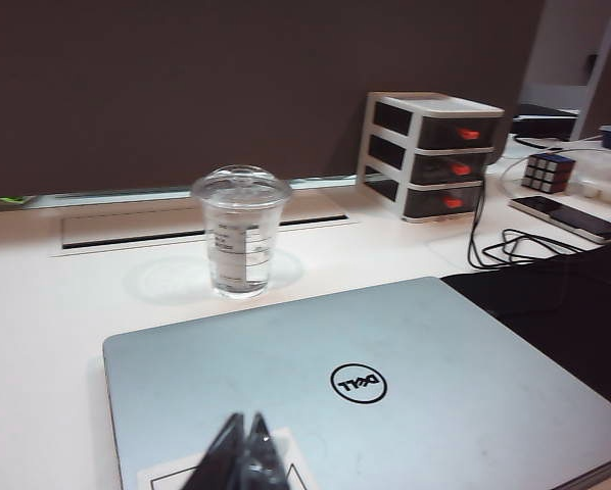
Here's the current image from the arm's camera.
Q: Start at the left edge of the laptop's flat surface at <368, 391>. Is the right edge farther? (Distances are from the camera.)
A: Yes
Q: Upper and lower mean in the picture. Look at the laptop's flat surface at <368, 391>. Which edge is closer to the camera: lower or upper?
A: Lower
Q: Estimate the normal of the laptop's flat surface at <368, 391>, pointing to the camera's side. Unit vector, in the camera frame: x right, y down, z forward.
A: [0.09, -0.90, -0.43]
